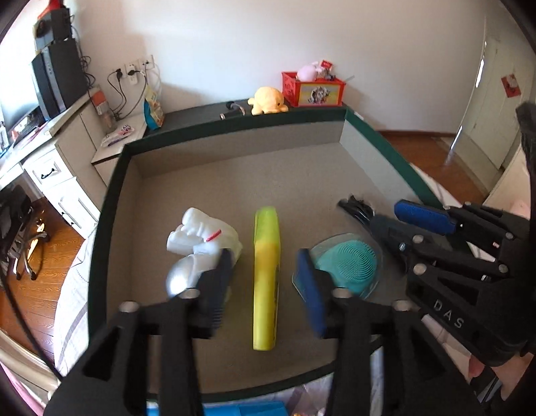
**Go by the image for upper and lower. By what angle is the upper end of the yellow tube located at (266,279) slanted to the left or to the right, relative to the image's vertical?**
To the right by 2°.

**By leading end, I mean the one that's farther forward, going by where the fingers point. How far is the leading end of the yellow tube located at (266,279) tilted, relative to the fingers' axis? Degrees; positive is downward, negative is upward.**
-40

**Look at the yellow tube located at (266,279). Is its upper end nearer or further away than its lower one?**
Further away.

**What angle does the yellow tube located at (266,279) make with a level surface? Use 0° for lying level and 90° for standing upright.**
5°.

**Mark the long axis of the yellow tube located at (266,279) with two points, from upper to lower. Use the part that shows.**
(267,206) and (264,351)

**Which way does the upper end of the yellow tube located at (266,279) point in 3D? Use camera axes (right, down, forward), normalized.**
(0.02, -0.84, 0.55)

